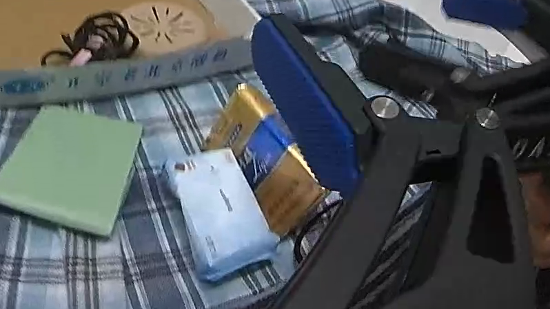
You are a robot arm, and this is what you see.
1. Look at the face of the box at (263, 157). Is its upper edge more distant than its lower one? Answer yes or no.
No.
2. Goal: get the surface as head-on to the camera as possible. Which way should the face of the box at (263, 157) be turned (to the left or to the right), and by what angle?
Turn it right by 45 degrees.
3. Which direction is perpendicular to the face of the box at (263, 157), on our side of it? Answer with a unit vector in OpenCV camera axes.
(-0.67, 0.19, -0.72)
